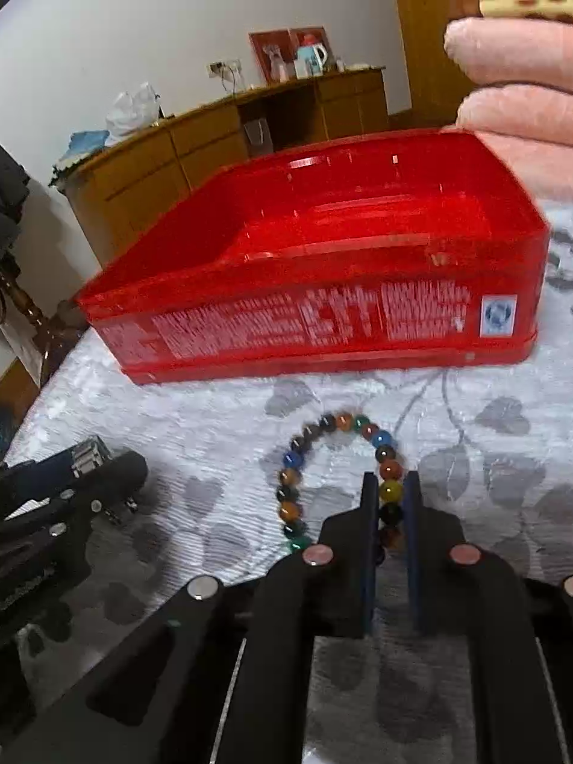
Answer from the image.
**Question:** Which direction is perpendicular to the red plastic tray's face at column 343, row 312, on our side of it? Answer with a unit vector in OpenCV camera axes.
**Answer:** (-0.22, 0.75, -0.62)

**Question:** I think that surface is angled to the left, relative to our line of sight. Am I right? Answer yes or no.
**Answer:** Yes.

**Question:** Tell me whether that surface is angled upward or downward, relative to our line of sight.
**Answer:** Down.

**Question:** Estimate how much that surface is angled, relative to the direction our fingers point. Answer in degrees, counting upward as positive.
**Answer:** -36

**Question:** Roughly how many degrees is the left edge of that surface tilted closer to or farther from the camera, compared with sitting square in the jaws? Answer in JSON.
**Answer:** {"direction": "farther", "degrees": 3}

